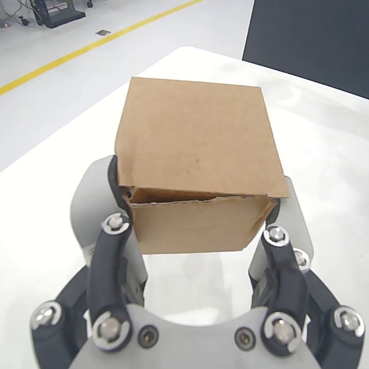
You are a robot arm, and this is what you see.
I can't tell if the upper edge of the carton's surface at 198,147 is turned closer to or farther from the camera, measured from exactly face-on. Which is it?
Farther
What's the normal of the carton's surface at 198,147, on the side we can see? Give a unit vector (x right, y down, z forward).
(0.04, -0.50, -0.86)
